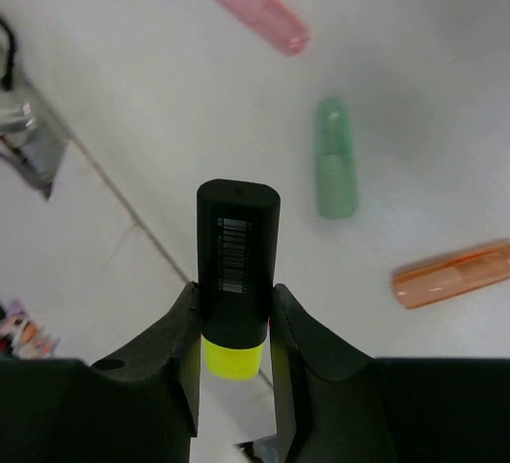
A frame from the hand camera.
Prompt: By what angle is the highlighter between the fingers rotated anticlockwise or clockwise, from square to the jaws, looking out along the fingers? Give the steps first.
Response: Ends: upper (238, 180); lower (235, 380)
Axis, lower to upper (right, down, forward): [0.04, -0.80, -0.60]
Fingers: [-0.03, -0.75, 0.66]
Result: clockwise by 1°

